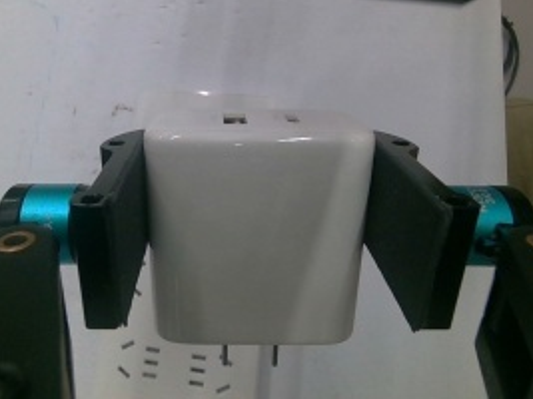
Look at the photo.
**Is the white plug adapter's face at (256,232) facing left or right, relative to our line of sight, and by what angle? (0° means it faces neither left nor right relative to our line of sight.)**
right by 5 degrees

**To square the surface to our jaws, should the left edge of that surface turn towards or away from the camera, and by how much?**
0 degrees

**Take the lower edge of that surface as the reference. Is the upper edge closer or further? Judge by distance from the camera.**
closer

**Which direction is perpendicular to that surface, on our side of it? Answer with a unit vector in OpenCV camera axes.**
(0.11, 0.35, -0.93)

